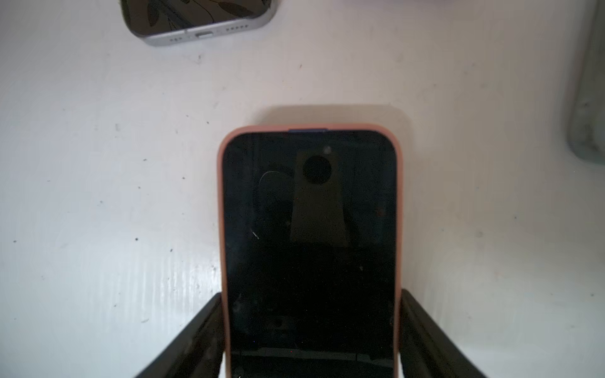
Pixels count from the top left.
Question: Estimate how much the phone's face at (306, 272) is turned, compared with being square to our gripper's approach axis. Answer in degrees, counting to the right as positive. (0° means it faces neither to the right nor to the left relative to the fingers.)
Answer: -3

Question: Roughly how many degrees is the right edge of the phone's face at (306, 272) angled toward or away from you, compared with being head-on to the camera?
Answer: Toward by 3 degrees.

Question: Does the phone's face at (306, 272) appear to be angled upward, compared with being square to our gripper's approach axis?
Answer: Yes.

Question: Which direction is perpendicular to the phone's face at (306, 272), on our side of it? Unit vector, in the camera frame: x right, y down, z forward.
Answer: [-0.07, 0.05, -1.00]

